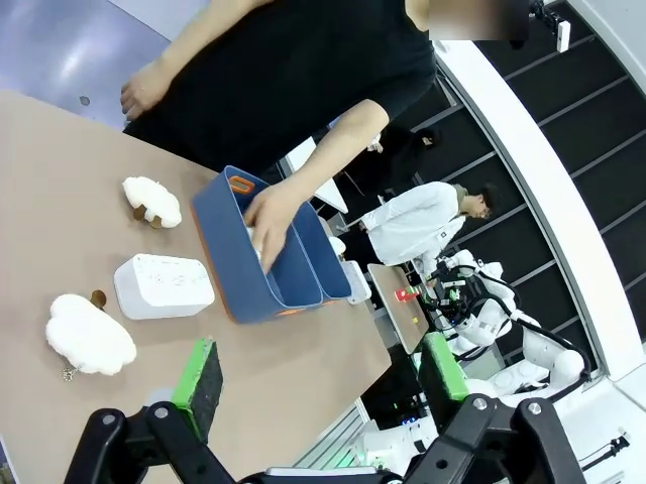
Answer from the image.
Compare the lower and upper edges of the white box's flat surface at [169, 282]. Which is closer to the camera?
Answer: Lower
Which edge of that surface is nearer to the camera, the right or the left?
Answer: Left
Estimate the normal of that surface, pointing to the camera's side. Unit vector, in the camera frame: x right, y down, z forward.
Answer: (0.84, -0.46, -0.29)
